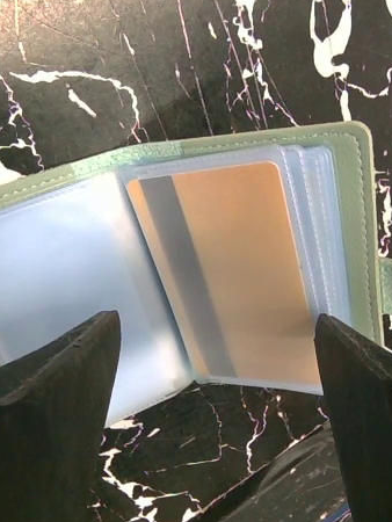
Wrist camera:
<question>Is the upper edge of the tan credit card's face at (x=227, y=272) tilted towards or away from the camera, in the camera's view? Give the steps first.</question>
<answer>Normal (right, down, forward): [-0.49, 0.45, -0.75]
Result: Towards.</answer>
